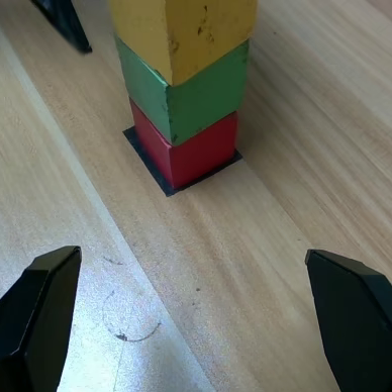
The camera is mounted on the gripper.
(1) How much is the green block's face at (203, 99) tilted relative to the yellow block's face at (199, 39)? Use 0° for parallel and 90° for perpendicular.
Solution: 3 degrees
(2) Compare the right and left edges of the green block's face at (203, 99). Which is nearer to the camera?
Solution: left
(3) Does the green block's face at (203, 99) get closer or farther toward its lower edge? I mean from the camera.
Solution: farther
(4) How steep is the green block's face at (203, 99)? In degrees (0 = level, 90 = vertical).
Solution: 90 degrees
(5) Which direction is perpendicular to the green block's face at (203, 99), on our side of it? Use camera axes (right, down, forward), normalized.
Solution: x=0.50, y=0.75, z=-0.43
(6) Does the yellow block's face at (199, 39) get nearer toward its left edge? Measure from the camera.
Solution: yep
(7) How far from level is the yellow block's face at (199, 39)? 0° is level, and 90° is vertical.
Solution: 90 degrees
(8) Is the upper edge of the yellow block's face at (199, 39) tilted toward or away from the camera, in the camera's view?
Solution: toward
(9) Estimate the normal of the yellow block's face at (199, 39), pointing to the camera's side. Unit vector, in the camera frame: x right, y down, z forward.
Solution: x=0.54, y=0.72, z=-0.43
